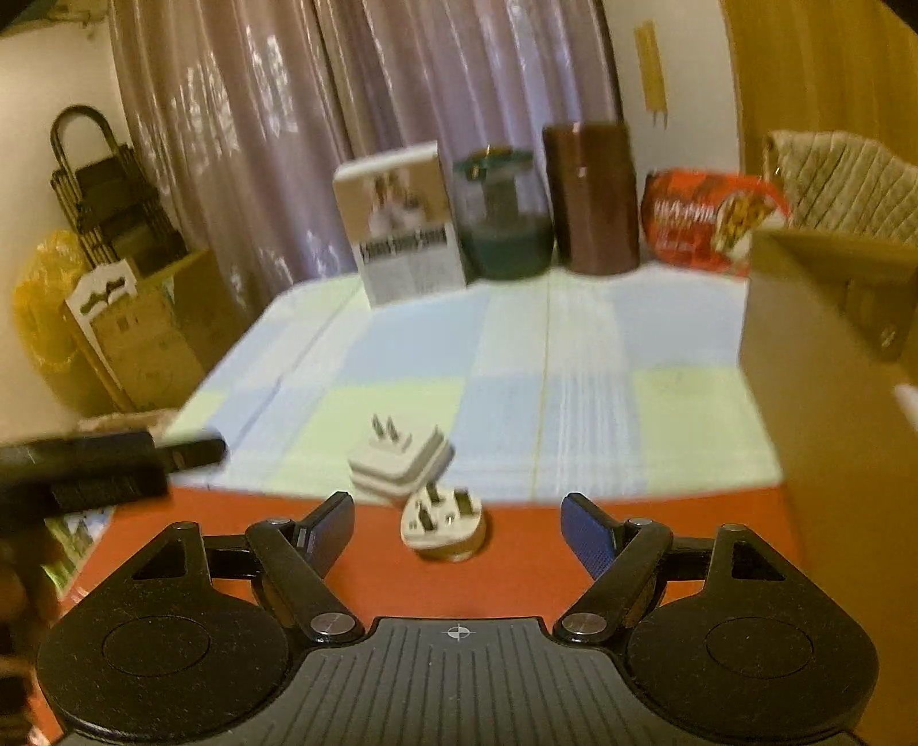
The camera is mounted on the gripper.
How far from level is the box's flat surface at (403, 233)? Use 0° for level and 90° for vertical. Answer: 89°
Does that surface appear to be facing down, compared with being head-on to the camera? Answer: yes
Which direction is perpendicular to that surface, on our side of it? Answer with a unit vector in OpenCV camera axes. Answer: x=0.04, y=0.56, z=-0.82
